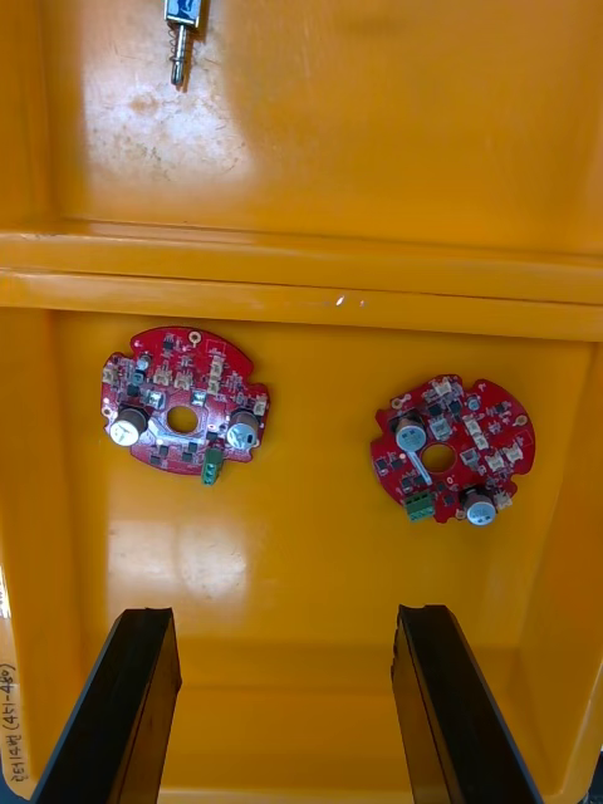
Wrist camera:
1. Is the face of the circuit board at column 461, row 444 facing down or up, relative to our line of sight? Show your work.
Normal (right, down, forward): x=-0.11, y=0.39, z=-0.92
Result: down
